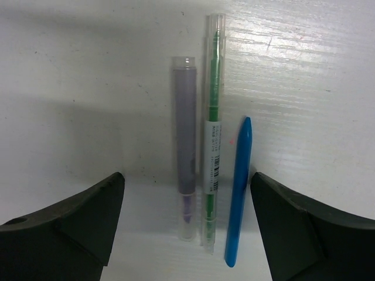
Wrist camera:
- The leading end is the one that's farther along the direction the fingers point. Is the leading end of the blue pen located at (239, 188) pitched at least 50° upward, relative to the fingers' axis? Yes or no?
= Yes.
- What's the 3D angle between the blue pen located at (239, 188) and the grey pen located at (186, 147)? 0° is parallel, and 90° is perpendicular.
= 1°.
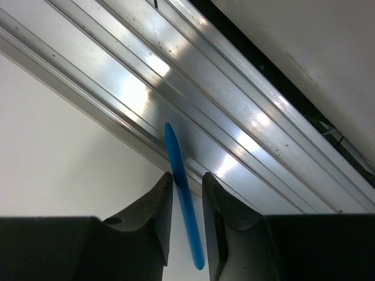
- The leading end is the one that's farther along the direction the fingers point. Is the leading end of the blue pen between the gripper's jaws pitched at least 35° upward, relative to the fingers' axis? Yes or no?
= Yes.
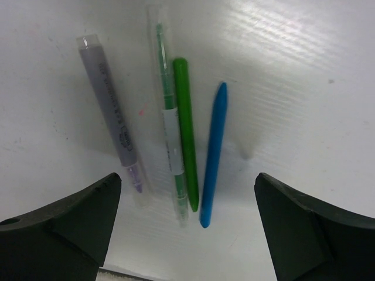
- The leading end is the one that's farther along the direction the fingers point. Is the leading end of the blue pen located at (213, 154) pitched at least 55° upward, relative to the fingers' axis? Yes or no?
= Yes.
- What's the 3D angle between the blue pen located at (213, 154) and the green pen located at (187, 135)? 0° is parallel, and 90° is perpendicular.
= 8°.
